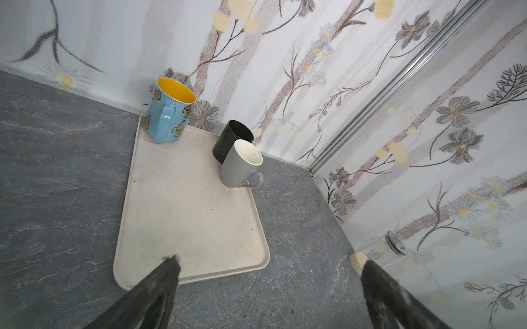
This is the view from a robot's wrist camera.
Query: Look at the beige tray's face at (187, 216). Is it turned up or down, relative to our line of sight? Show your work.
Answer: Normal (right, down, forward): [0.57, -0.66, -0.49]
Result: up
